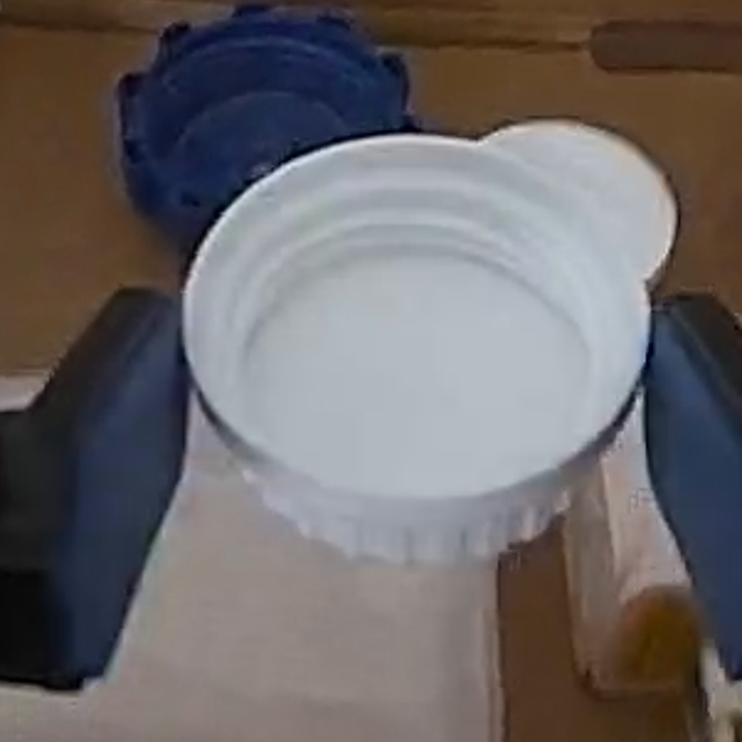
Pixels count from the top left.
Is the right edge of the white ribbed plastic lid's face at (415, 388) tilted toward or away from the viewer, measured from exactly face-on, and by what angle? 1° toward the viewer
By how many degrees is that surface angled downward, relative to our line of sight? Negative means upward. -32
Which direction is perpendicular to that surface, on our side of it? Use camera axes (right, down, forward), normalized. [-0.03, -0.53, -0.85]
